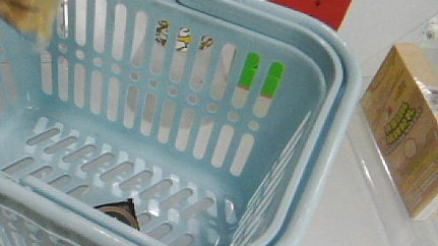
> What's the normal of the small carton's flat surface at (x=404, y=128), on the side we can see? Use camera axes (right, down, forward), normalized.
[-0.96, -0.02, -0.27]
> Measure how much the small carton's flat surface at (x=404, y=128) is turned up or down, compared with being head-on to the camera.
up by 3 deg
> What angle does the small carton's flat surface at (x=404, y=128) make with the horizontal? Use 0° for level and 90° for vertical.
89 deg
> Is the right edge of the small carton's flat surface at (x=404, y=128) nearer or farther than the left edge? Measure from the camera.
nearer
